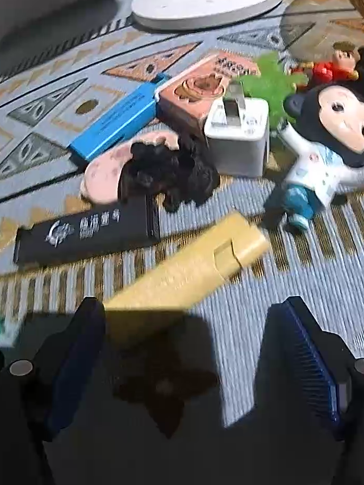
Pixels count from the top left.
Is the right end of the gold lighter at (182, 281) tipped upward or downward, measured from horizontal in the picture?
up
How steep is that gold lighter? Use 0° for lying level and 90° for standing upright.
4 degrees
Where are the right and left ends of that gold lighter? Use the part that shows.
(256, 226) and (107, 334)
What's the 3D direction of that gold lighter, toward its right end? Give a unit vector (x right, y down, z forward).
(0.80, -0.59, -0.01)
